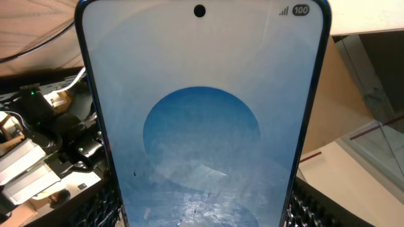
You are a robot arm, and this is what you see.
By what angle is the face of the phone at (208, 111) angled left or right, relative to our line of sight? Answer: left by 1 deg
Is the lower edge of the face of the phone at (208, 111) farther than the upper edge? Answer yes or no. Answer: yes
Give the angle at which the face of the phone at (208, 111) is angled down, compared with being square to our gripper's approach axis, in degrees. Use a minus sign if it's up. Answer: -4
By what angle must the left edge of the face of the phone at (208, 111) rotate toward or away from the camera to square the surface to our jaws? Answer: turn it toward the camera by 2 deg
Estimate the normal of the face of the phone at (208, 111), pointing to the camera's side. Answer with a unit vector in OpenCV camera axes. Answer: [-0.04, 0.38, -0.93]
